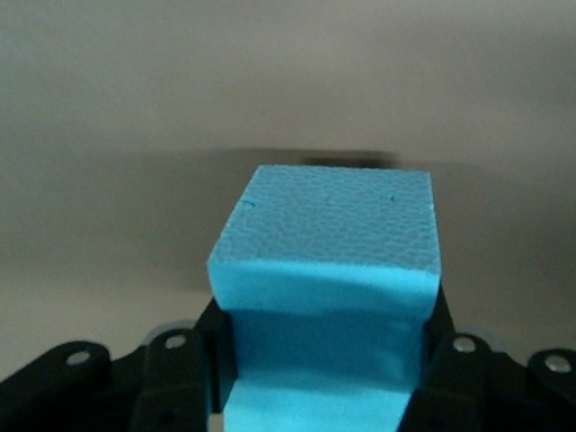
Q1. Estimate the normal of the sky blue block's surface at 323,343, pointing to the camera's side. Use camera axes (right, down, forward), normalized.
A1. [-0.19, 0.47, -0.86]

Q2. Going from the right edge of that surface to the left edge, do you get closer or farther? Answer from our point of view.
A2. Farther

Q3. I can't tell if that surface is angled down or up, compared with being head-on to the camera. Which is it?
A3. Down

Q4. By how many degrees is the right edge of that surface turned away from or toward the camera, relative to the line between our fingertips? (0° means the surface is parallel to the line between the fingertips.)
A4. 3° toward

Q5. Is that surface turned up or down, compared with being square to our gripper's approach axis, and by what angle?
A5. 13° down

